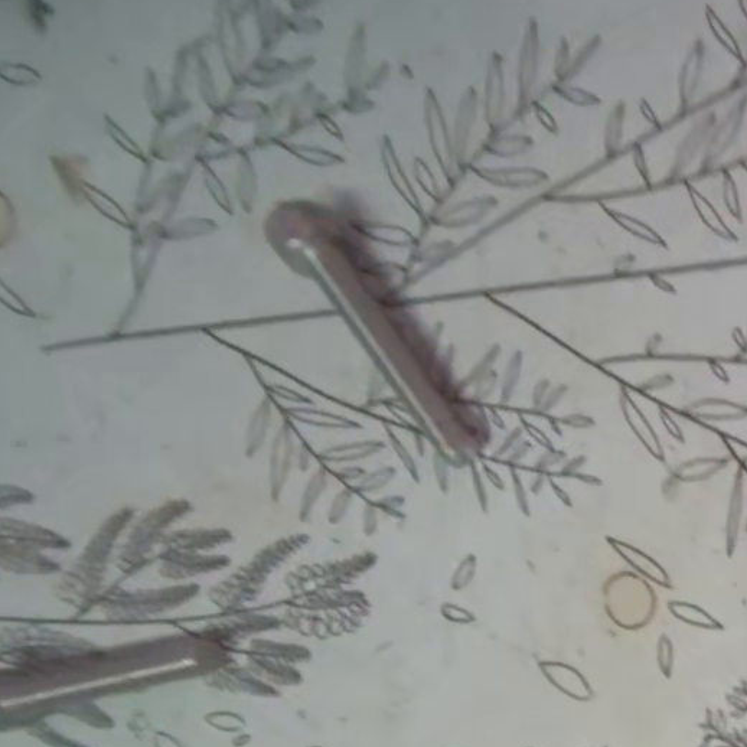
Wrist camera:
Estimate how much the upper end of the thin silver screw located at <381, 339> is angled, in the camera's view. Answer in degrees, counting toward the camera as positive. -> -29
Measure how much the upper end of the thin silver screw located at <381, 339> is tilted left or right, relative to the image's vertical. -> left by 36 degrees
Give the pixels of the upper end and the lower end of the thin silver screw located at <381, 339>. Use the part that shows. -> <283, 204> and <468, 457>
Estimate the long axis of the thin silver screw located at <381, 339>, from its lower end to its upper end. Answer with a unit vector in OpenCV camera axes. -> [-0.46, -0.76, 0.46]
